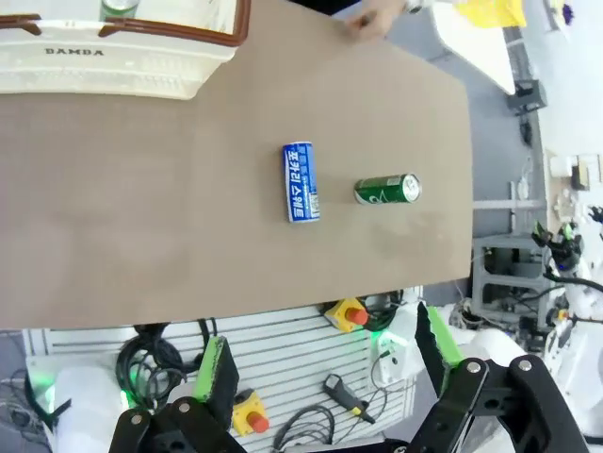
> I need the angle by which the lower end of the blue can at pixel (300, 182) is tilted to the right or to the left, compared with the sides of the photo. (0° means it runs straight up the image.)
7° right.
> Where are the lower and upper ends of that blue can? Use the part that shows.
(305, 221) and (295, 142)
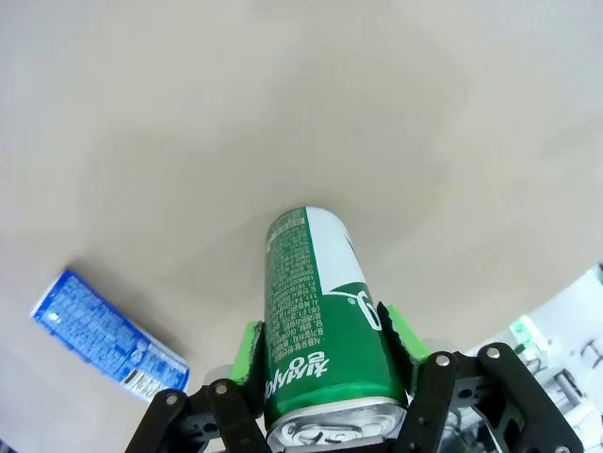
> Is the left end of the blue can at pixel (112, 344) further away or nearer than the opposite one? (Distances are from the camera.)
Nearer.
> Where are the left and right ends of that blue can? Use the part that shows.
(45, 291) and (184, 390)
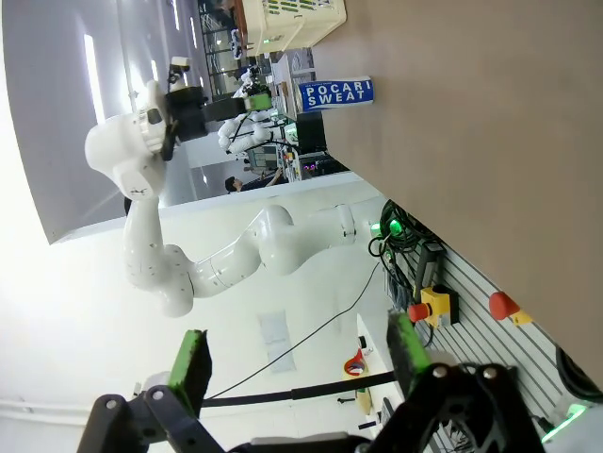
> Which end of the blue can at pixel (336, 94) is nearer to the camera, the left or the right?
Left.
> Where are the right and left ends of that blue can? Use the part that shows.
(373, 89) and (300, 99)
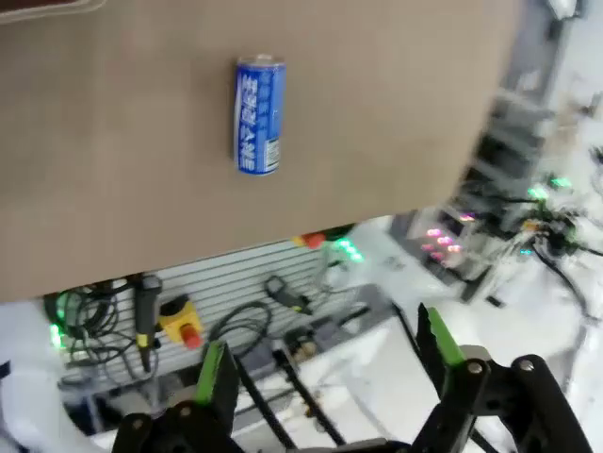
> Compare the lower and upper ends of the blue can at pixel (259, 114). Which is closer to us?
Upper.
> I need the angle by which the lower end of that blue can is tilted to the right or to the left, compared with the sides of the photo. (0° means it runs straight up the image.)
3° left.
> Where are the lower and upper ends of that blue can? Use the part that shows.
(257, 174) and (262, 55)
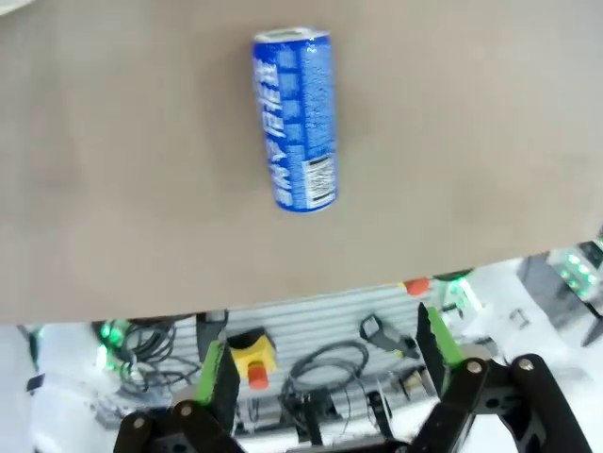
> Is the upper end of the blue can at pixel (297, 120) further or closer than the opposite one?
Closer.
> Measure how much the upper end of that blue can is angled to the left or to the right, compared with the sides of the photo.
9° left.
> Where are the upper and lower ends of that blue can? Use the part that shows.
(282, 29) and (312, 211)
